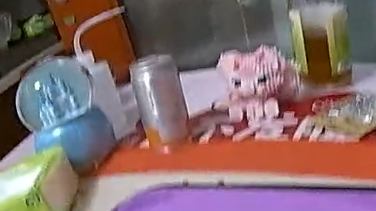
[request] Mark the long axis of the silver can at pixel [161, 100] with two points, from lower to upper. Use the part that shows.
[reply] [171, 146] and [151, 55]
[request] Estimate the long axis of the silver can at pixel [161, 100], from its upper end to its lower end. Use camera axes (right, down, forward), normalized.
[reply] (0.21, 0.96, 0.19)
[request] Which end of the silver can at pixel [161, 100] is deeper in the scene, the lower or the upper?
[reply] lower
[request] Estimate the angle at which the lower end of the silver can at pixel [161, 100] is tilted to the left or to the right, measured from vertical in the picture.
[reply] right by 12°
